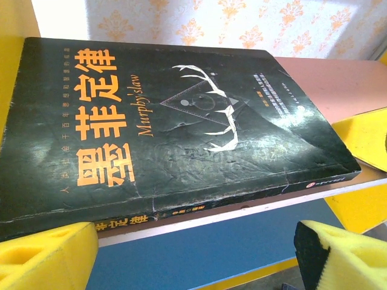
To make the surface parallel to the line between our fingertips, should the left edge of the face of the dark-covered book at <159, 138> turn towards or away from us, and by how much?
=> Turn it 13° away from us.
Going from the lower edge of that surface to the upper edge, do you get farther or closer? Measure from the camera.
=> Farther.
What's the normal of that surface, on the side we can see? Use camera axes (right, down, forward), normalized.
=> (0.21, -0.62, -0.75)
